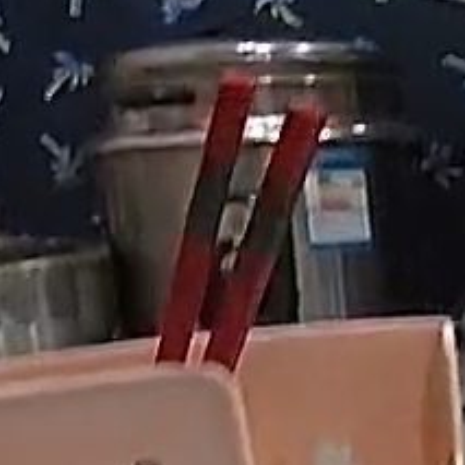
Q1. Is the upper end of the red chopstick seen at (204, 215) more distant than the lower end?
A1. No

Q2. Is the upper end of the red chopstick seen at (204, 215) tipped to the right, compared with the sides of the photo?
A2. Yes

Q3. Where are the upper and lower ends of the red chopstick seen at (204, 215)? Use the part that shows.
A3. (240, 70) and (168, 362)

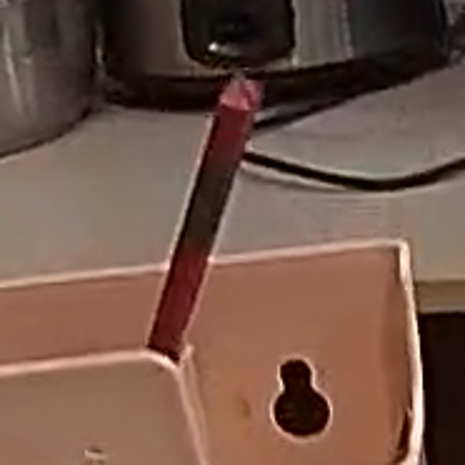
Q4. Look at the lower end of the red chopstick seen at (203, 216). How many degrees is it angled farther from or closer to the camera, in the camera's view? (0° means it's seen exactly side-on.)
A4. Farther from the camera by 36°

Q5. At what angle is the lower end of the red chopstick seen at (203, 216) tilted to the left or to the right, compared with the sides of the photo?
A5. To the left by 17°

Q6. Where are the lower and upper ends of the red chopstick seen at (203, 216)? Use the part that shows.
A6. (161, 356) and (246, 75)

